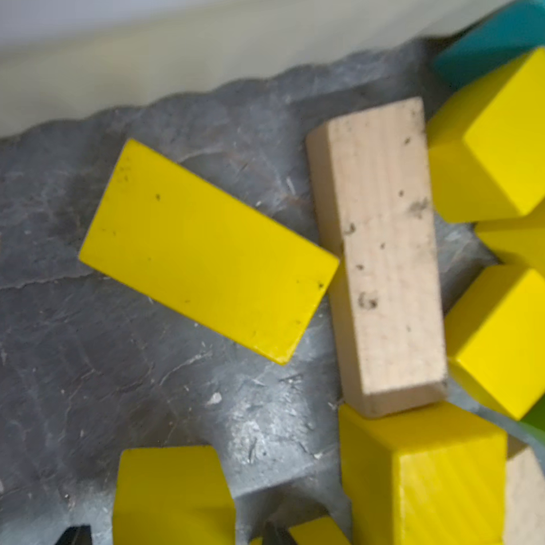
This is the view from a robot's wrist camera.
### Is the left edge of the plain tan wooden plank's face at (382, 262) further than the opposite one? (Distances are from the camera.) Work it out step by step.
Normal (right, down, forward): (0.27, 0.05, -0.96)
Result: no

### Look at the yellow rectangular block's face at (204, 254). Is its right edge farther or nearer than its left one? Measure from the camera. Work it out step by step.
Normal (right, down, forward): (0.31, 0.02, -0.95)
Result: farther

